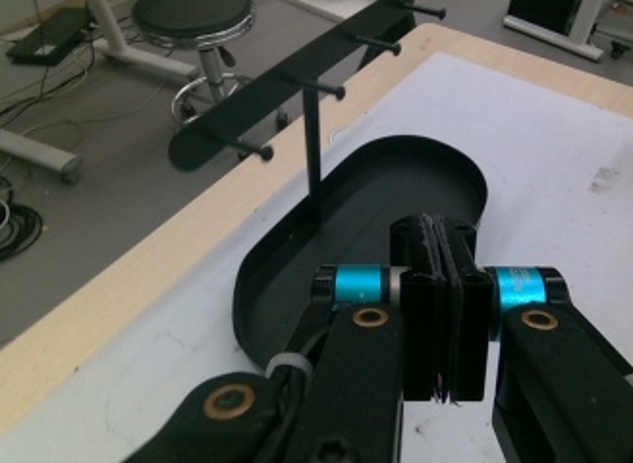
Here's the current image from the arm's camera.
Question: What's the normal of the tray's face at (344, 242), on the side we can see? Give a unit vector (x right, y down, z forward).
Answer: (-0.06, -0.61, -0.79)

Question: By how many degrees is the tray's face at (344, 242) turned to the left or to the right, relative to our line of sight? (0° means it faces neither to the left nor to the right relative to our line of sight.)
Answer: 1 deg left

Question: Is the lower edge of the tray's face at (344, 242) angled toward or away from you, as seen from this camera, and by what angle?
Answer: 36 deg toward

